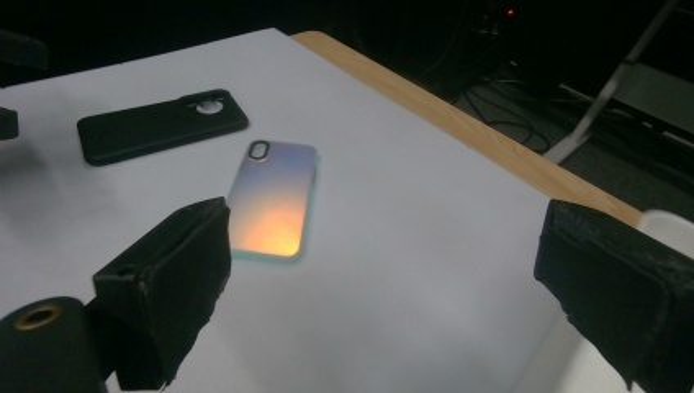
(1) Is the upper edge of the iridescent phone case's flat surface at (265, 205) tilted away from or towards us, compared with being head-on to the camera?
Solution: away from us
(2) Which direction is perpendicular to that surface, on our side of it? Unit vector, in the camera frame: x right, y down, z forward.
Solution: [0.09, -0.64, -0.76]
